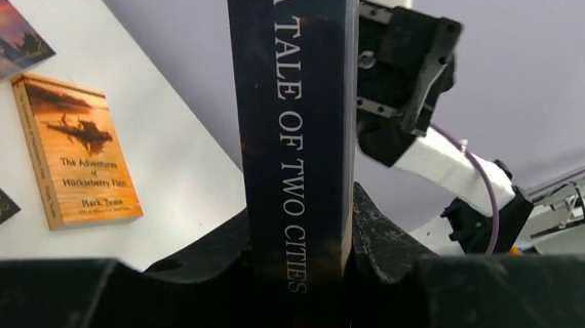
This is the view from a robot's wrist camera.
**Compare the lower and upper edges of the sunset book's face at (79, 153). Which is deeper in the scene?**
The upper edge.

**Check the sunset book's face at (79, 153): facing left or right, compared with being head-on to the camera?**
Right.

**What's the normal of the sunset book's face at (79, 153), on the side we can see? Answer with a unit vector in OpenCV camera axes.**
[0.84, -0.43, -0.32]

